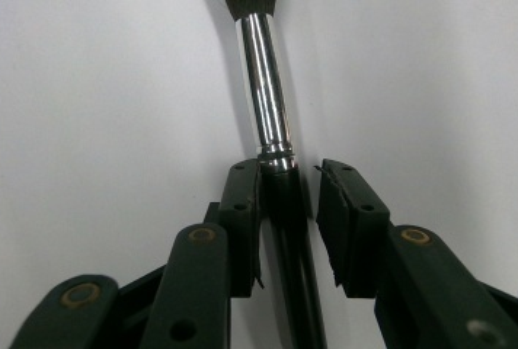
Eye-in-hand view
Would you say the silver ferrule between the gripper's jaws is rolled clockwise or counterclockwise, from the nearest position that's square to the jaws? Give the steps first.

Ends: upper (252, 14); lower (278, 171)
Axis, lower to upper (right, down, forward): x=-0.16, y=-0.99, z=-0.02
Fingers: x=0.01, y=-0.31, z=0.95
Result: CCW

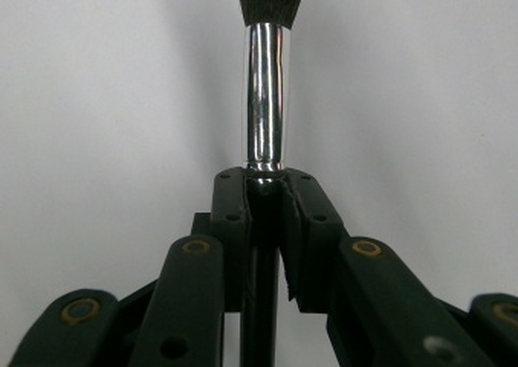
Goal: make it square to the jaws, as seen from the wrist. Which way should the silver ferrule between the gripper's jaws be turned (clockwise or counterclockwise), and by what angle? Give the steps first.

Ends: upper (268, 23); lower (263, 182)
Axis, lower to upper (right, down, forward): x=0.03, y=-0.98, z=-0.21
Fingers: x=-0.08, y=-0.31, z=0.95
Result: turn it CCW by 1 deg

